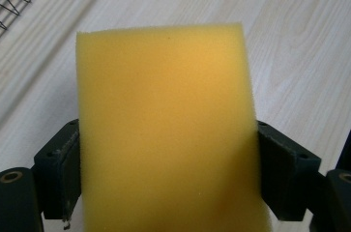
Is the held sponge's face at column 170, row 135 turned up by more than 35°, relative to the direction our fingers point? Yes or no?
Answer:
No
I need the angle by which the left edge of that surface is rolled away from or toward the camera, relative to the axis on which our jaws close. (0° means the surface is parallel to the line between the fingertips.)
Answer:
2° toward
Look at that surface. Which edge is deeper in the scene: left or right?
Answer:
Right
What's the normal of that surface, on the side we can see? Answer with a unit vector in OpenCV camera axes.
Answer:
[0.17, -0.04, -0.99]
